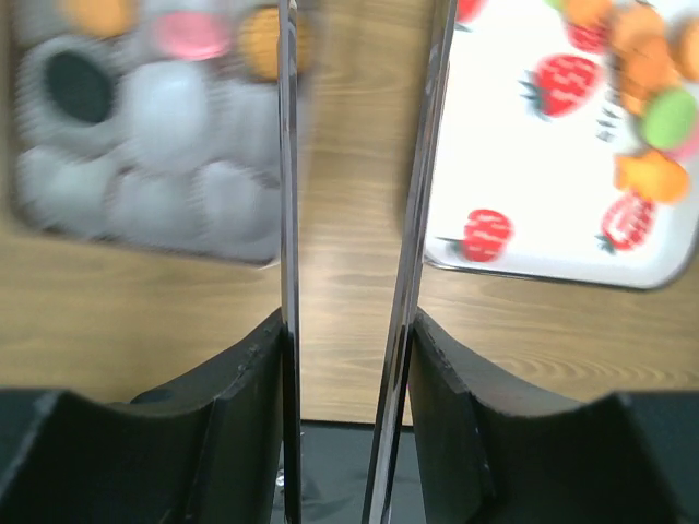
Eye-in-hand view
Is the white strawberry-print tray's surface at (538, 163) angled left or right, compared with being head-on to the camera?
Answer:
Right.
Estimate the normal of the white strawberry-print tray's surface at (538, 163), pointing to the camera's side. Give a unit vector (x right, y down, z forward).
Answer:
x=0.10, y=0.23, z=-0.97
